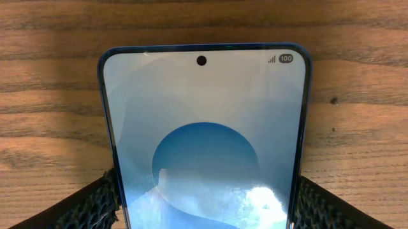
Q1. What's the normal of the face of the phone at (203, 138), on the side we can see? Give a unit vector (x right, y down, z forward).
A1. x=-0.02, y=0.32, z=-0.95

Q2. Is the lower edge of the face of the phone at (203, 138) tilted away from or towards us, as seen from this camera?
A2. away from us

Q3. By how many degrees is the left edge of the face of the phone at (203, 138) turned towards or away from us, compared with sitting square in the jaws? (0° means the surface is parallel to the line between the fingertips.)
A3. away from us by 1 degree

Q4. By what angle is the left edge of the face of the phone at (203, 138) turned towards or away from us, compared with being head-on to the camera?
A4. away from us by 1 degree

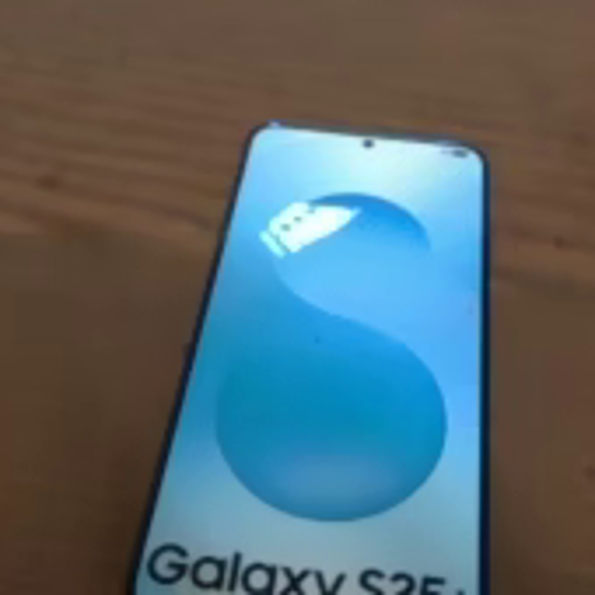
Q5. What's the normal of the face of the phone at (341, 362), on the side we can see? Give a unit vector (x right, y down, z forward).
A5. x=0.03, y=-0.66, z=-0.75

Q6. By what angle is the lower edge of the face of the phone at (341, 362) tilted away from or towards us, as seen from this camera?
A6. towards us by 38 degrees

